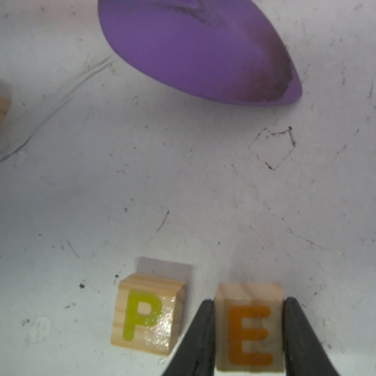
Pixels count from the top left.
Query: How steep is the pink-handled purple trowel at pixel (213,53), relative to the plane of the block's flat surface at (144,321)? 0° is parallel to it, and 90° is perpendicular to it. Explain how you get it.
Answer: Ends: left (99,26); right (306,76)
Axis, right to left (right, down, forward): [-1.00, -0.09, 0.02]
Other normal: [-0.30, -0.03, -0.95]
Result: 17°
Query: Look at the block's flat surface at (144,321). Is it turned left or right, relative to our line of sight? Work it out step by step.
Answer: Normal (right, down, forward): [-0.30, -0.03, -0.95]
Result: Left
